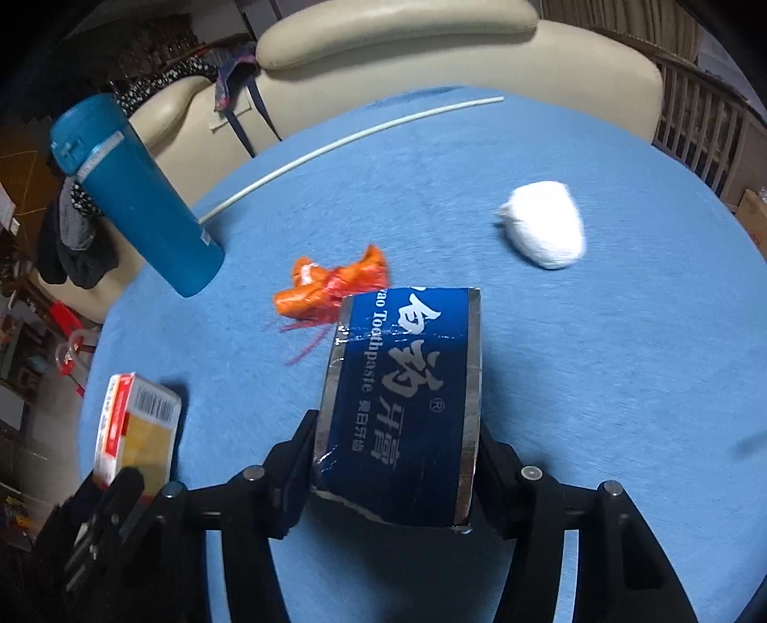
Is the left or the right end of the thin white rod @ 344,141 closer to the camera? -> The left end
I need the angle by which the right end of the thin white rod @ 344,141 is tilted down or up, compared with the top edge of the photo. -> 22° up
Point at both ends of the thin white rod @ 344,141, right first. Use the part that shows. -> 504,98 and 199,222
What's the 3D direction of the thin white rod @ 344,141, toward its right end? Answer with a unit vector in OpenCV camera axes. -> x=0.88, y=-0.47, z=0.07
